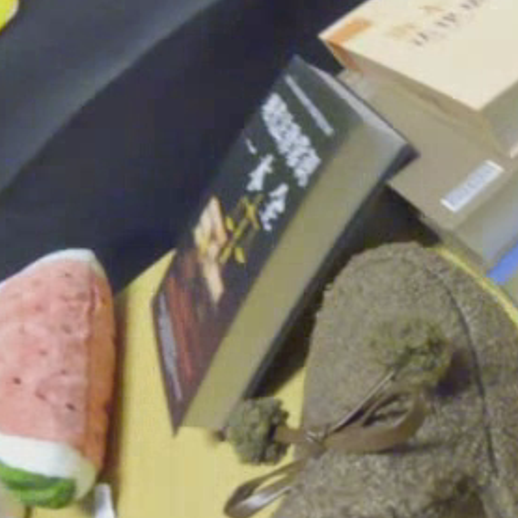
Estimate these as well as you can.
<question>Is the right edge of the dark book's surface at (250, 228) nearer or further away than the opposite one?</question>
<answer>nearer</answer>
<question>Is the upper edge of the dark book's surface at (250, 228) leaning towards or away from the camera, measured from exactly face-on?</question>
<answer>away</answer>
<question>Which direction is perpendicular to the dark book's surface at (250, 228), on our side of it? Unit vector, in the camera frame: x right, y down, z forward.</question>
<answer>[-0.85, -0.27, -0.45]</answer>
